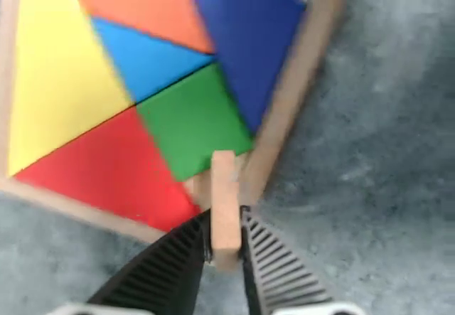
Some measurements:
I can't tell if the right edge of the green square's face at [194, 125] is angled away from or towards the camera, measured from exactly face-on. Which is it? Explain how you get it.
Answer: Normal (right, down, forward): (-0.15, 0.31, -0.94)
Result: Towards the camera.
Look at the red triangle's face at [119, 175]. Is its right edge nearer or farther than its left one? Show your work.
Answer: Normal (right, down, forward): (-0.16, 0.32, -0.94)
Result: Nearer.
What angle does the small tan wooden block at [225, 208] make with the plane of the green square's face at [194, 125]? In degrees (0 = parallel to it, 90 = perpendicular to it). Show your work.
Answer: Ends: lower [227, 269]; upper [223, 150]
Axis, upper to lower (right, down, forward): (0.03, 0.90, -0.43)
Other normal: (-0.15, 0.31, -0.94)
Result: 42°.
